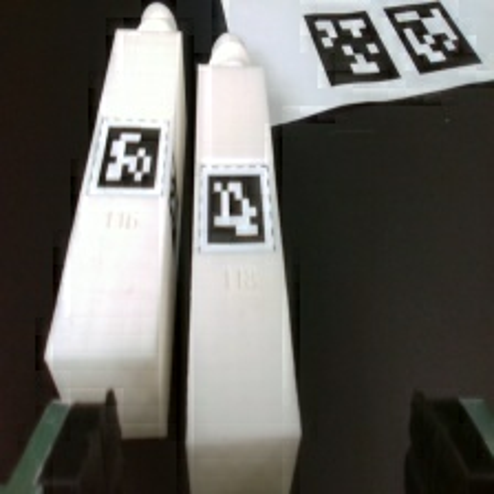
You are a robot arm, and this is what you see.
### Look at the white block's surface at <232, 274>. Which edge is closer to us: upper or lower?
lower

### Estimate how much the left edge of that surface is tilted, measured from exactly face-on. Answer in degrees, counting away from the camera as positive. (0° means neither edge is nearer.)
0

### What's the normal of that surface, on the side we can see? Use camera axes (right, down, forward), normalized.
x=0.04, y=-0.67, z=-0.74

